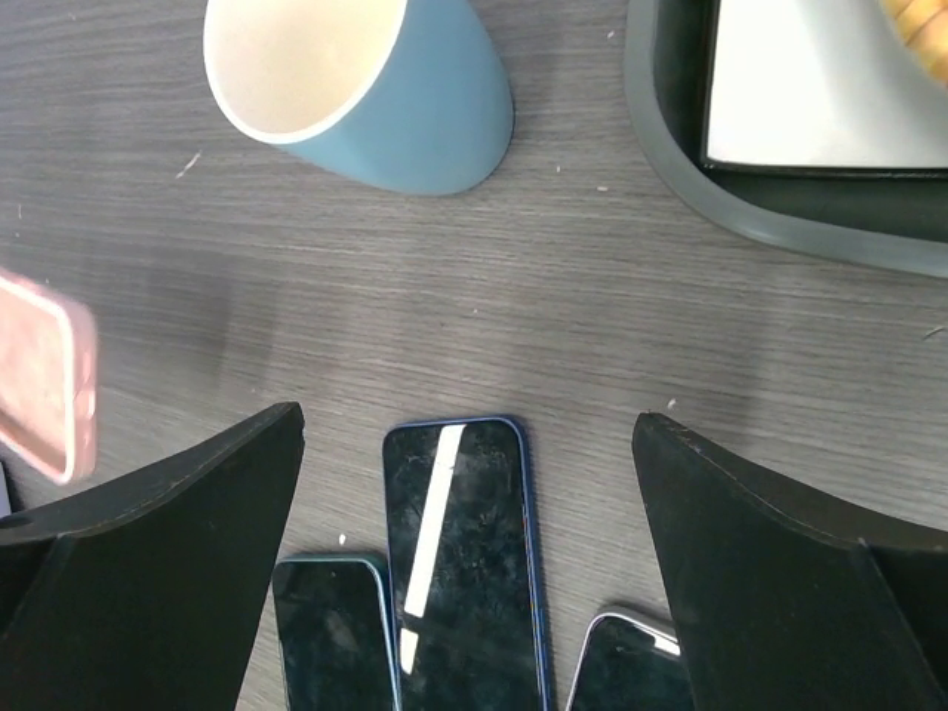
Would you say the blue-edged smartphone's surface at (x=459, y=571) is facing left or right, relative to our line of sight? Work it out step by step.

Normal (right, down, forward): x=-0.44, y=-0.05, z=-0.90
Result: left

